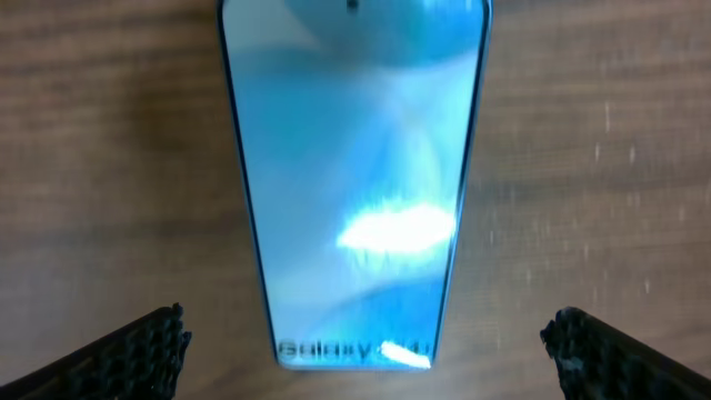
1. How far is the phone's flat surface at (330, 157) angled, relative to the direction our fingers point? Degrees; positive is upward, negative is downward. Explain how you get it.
Normal (right, down, forward): (-0.03, 0.47, -0.88)
Fingers: (0.01, -0.44, 0.90)
Result: -2
